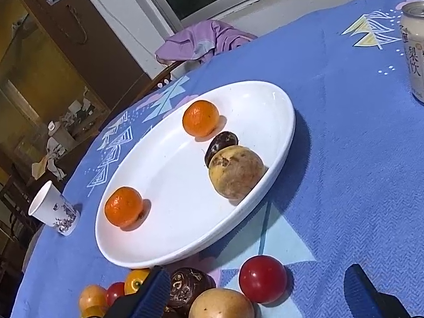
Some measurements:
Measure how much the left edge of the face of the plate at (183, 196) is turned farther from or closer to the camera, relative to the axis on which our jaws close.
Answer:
Farther by 27 deg
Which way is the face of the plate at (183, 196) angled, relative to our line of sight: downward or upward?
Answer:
Up
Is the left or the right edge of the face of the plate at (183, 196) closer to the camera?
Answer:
Right
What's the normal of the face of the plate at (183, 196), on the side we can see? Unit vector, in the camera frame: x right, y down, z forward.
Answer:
[-0.55, -0.66, -0.51]
